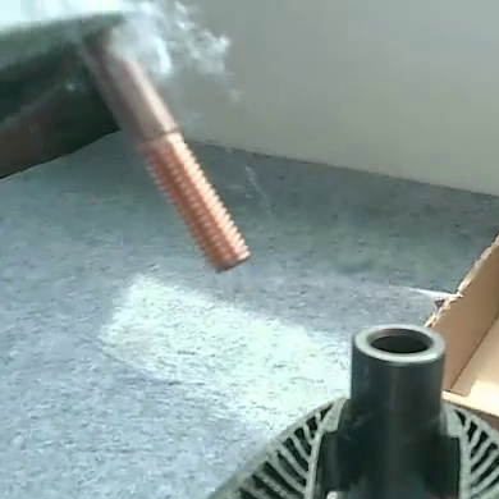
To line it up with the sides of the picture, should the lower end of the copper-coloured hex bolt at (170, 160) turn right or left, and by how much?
turn it 31 degrees left
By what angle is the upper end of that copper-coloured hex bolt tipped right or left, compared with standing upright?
15 degrees left
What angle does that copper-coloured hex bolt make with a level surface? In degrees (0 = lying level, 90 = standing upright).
67 degrees
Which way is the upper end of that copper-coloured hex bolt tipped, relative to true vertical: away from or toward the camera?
away
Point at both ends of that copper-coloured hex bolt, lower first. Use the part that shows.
(235, 265) and (95, 36)
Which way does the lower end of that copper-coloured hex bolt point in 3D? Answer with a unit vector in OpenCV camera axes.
[0.48, 0.86, 0.16]
